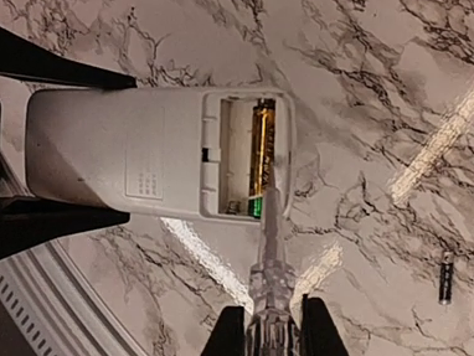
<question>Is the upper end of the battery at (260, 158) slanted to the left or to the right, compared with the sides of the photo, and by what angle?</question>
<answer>to the right by 6°</answer>
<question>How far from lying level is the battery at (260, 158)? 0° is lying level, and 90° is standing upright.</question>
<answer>4°</answer>
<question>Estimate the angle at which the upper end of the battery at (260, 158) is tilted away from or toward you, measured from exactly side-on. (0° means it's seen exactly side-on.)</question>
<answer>toward me by 2°</answer>
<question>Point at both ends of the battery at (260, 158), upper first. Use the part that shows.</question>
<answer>(267, 99) and (254, 217)</answer>
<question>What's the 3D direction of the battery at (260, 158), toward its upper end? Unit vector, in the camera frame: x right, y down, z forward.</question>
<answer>x=0.11, y=-0.99, z=-0.09</answer>
